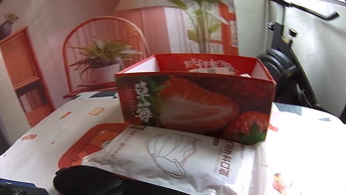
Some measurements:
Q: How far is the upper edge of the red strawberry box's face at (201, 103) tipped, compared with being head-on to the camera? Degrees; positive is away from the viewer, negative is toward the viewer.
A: -24
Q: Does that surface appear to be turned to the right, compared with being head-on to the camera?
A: no
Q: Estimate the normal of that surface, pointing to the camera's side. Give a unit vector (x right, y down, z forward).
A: [-0.31, 0.38, -0.87]
